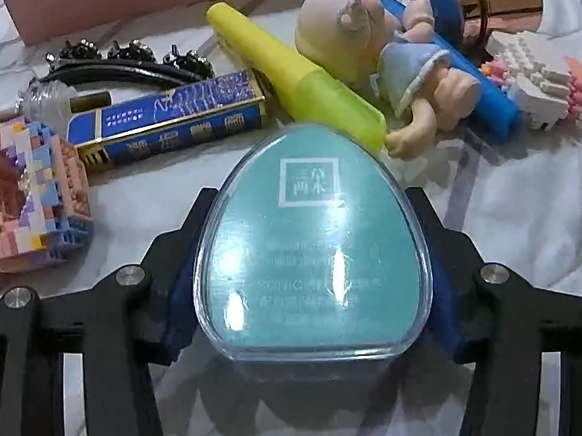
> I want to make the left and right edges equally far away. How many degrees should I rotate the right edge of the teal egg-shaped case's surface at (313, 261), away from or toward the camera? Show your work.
Normal (right, down, forward): x=-0.03, y=-0.57, z=-0.82
Result: 0 degrees
